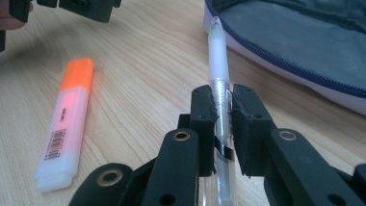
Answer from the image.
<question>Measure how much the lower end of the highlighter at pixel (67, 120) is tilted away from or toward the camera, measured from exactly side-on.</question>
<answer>36 deg toward.</answer>
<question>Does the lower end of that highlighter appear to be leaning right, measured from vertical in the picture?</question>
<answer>No.</answer>
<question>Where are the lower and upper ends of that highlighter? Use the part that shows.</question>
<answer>(51, 191) and (82, 57)</answer>
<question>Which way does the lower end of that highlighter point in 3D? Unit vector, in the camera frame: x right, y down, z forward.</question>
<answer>(0.15, 0.79, -0.60)</answer>
